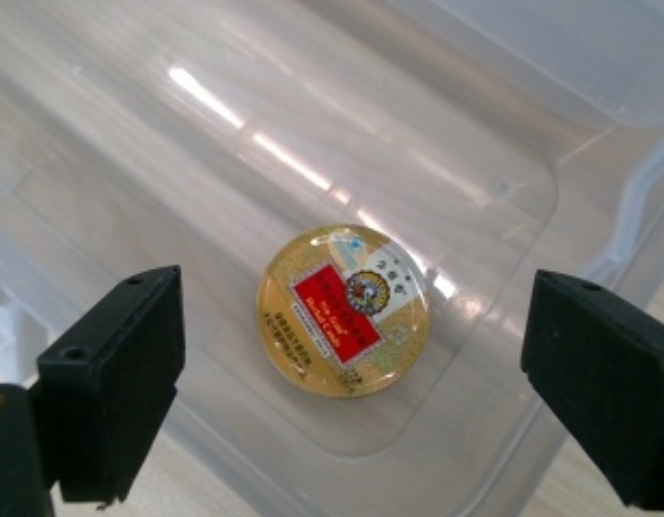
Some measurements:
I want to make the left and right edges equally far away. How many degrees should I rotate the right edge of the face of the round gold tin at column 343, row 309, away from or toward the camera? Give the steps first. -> Normal (right, down, forward): (0.05, -0.21, -0.98)
Result: turn it 5 degrees toward the camera
